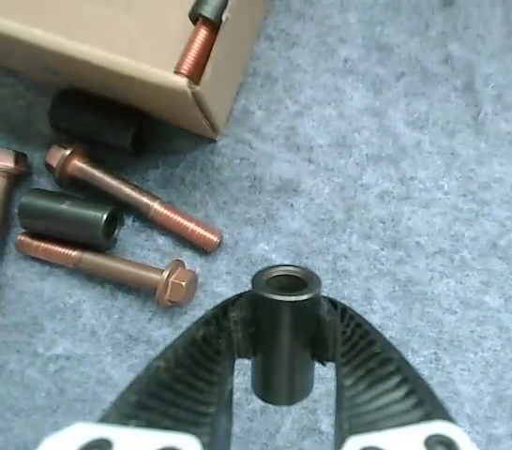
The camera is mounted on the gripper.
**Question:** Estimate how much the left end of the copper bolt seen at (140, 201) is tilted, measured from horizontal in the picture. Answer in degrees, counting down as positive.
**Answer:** -29

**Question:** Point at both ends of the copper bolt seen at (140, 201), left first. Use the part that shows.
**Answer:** (48, 150) and (219, 244)

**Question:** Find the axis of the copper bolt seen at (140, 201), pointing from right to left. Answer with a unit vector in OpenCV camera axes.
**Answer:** x=-0.87, y=-0.49, z=0.06

